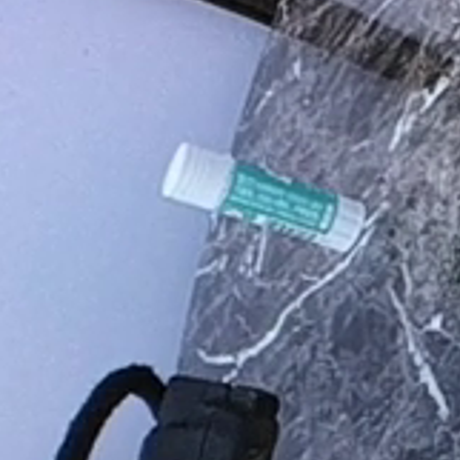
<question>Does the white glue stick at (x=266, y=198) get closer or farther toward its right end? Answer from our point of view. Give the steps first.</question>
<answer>Ends: right (x=362, y=229); left (x=168, y=168)
Axis, left to right (right, down, forward): [0.92, 0.30, 0.25]
Result: farther</answer>
